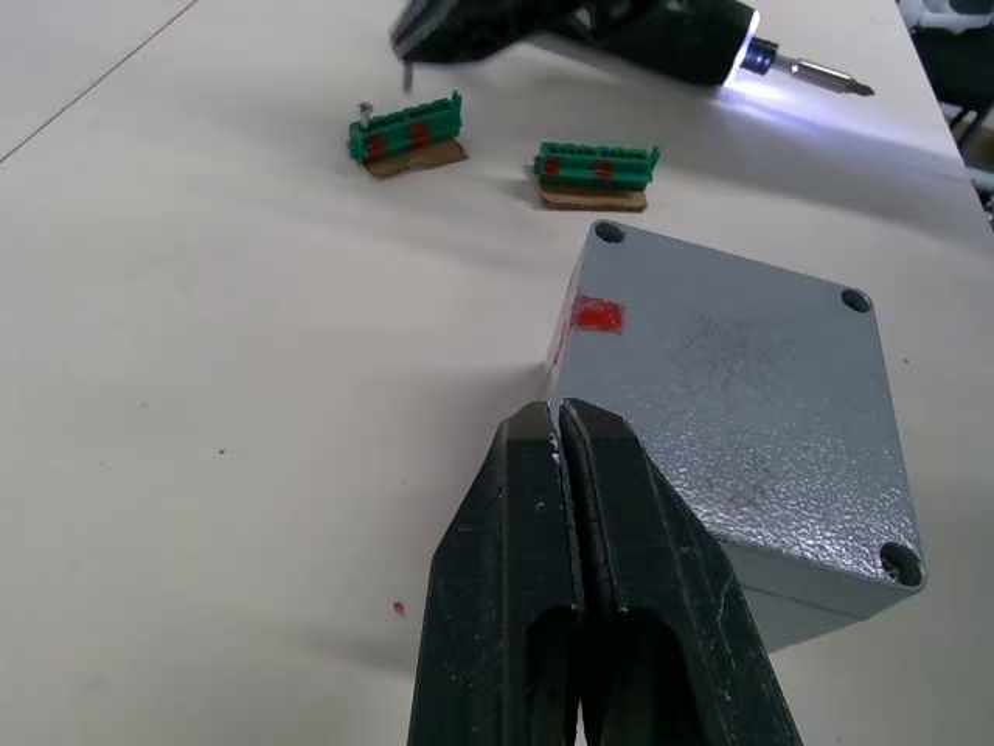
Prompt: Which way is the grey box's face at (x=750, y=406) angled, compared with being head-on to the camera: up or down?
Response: Up.

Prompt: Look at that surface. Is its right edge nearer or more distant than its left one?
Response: More distant.

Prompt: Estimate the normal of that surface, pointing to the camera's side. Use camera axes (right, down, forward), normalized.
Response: [0.12, -0.57, -0.81]

